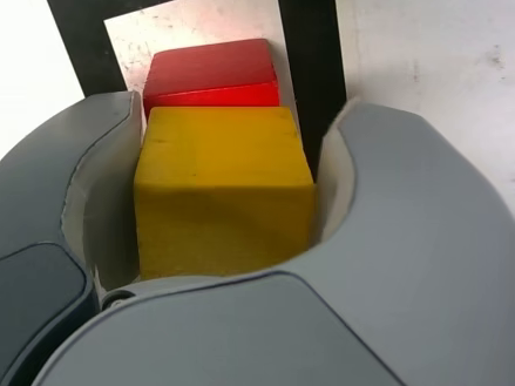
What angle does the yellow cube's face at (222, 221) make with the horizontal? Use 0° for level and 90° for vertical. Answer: 5°
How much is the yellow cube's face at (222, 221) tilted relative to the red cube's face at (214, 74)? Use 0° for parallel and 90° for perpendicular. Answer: 84°
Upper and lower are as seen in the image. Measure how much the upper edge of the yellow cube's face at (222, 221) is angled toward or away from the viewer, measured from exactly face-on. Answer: 35° toward
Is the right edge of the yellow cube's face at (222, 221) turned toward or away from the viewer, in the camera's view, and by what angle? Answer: 3° away
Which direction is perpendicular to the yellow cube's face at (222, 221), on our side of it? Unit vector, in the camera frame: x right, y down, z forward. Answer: [0.10, 0.52, -0.85]
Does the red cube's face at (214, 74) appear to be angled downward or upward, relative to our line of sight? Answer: up
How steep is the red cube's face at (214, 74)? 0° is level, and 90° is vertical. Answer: 89°
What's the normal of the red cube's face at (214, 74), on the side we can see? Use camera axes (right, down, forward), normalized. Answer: [-0.03, -0.79, -0.61]
